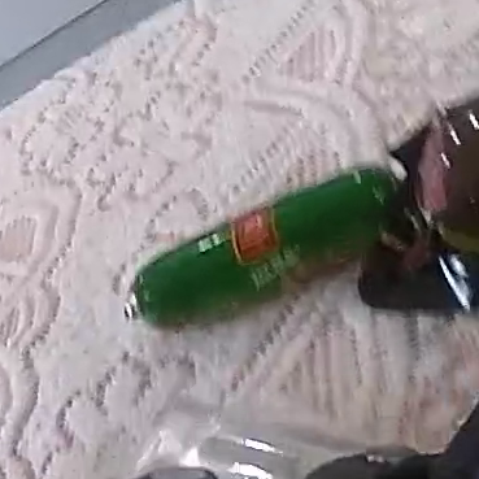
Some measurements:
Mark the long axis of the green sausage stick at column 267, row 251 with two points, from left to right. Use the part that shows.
column 130, row 312 and column 404, row 191
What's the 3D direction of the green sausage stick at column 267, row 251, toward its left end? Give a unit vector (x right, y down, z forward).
[-0.82, 0.36, 0.44]
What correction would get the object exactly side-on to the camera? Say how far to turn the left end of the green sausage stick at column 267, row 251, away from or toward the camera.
turn it toward the camera by 25°
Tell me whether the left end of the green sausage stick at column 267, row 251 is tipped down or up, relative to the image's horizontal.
down
